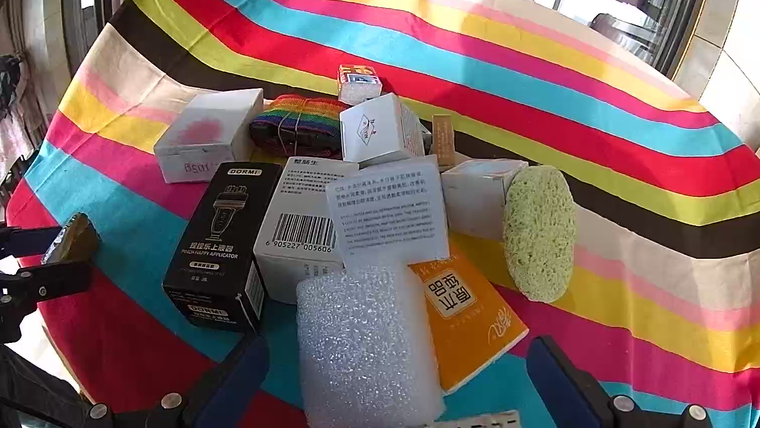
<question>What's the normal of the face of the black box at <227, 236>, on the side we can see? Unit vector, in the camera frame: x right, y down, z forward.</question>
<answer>[0.13, -0.68, -0.72]</answer>
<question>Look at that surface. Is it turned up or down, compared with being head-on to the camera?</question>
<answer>Up</answer>
